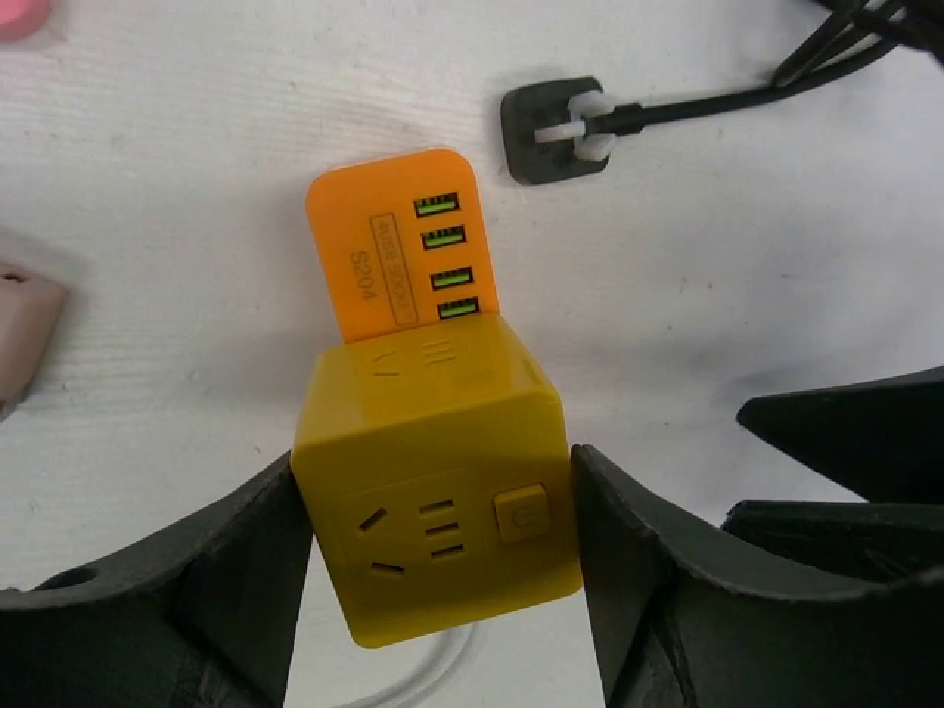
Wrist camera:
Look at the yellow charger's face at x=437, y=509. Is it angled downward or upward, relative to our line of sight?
down

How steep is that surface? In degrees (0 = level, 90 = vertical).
10°

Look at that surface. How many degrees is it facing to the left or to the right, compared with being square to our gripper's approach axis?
right by 10°

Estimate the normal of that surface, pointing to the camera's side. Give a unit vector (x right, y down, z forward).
(0.15, 0.29, -0.95)

